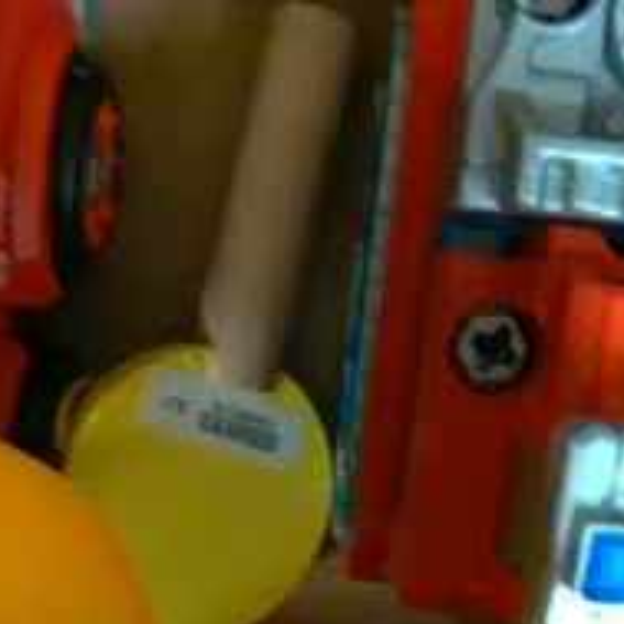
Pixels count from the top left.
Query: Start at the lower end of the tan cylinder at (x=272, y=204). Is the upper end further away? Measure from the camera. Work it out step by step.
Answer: Ends: upper (x=320, y=7); lower (x=229, y=382)
Axis, lower to upper (right, down, forward): x=0.25, y=-0.96, z=0.15
Result: Yes
